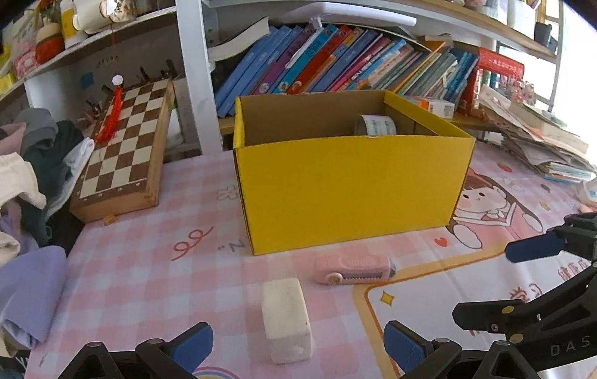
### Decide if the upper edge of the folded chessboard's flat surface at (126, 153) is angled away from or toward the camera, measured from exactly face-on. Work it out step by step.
Normal (right, down, forward): (0.04, -0.55, -0.83)
Result: Away.

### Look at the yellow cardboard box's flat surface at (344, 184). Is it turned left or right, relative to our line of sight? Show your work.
Normal (right, down, forward): (0.21, 0.51, -0.83)
Result: Right.

